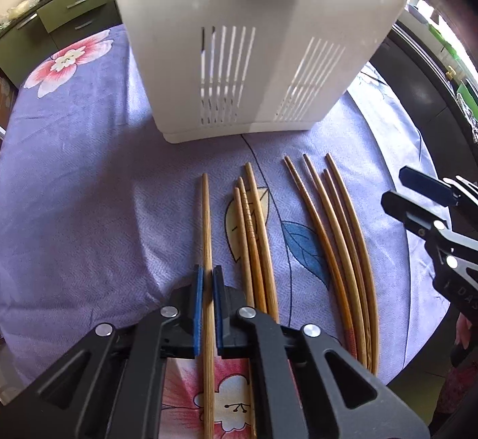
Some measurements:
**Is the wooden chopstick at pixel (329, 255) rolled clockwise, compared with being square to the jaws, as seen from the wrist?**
No.

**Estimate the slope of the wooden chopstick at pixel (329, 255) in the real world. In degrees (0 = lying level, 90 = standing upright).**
1 deg.

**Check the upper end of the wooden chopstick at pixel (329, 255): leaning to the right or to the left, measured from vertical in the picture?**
To the left.

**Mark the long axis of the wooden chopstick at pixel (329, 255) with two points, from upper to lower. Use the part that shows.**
(285, 156) and (353, 358)

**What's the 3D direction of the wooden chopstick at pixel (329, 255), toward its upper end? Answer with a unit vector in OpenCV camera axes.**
(-0.37, -0.92, 0.15)

